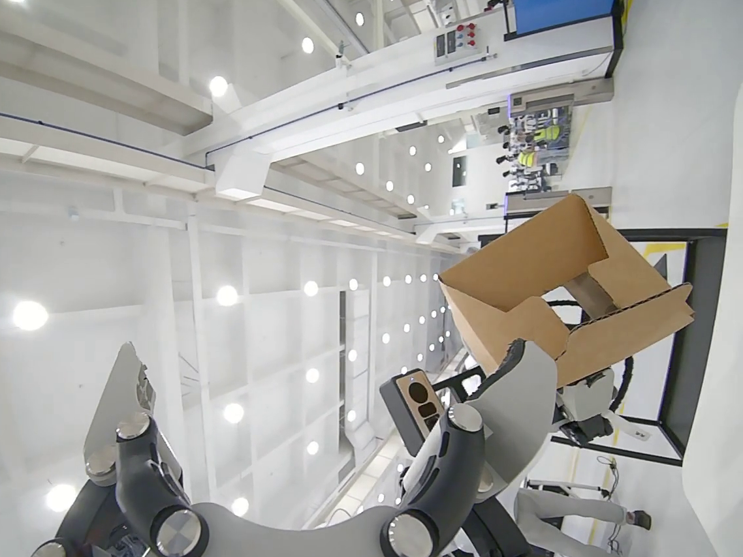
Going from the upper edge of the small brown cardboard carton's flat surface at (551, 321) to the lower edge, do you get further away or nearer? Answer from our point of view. nearer
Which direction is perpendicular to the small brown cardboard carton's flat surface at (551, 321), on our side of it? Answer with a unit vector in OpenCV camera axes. [-0.27, -0.35, -0.90]
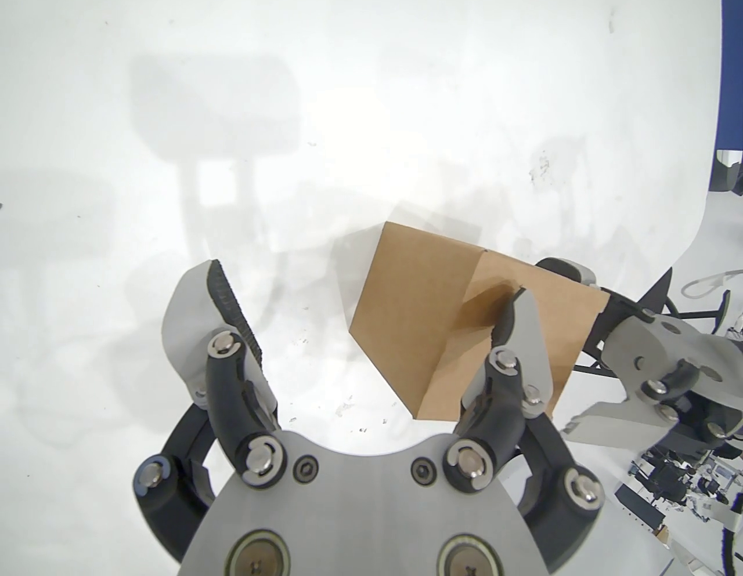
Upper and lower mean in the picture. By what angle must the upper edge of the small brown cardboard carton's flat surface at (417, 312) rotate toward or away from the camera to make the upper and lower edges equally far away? turn it toward the camera by 8 degrees
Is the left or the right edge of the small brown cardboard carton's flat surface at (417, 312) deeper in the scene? left
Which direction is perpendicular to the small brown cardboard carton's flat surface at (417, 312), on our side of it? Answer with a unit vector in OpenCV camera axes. [-0.84, -0.14, -0.52]
